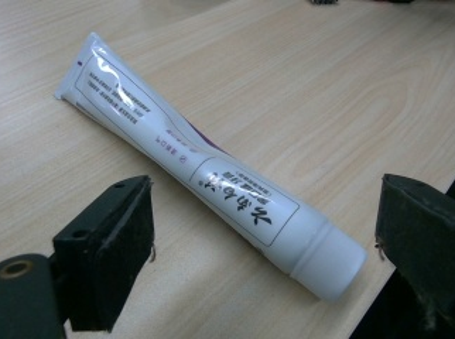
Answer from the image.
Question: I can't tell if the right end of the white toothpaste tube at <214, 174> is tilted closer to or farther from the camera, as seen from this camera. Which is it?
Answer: Closer to the camera

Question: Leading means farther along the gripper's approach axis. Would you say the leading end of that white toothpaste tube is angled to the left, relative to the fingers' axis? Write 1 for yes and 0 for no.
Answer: 1

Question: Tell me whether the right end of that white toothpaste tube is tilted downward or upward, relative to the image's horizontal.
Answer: Downward

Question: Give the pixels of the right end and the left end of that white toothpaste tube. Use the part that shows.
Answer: <351, 280> and <68, 60>

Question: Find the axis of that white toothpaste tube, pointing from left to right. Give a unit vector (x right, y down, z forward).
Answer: (0.73, 0.55, -0.40)

